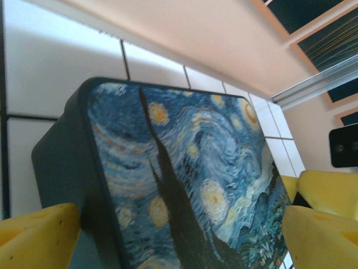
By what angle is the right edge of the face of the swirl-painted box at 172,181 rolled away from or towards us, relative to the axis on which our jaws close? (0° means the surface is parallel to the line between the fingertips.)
away from us by 43°
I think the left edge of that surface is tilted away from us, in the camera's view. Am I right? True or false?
false
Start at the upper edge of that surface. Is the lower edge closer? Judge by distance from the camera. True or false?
true
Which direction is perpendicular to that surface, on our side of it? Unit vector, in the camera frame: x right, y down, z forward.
(0.68, -0.36, -0.63)
